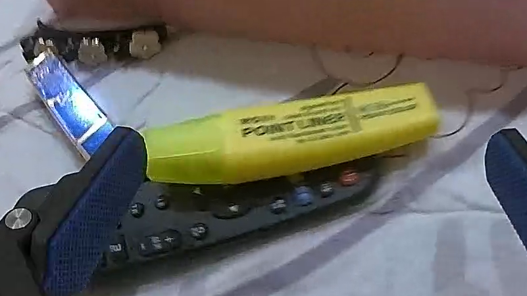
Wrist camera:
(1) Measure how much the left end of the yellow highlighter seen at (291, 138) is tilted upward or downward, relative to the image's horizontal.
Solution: Down by 11°
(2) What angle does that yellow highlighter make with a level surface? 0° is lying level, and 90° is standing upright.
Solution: 6°
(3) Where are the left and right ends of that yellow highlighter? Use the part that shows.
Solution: (144, 161) and (436, 104)
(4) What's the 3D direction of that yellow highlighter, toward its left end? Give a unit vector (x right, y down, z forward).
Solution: x=-0.98, y=0.19, z=0.01
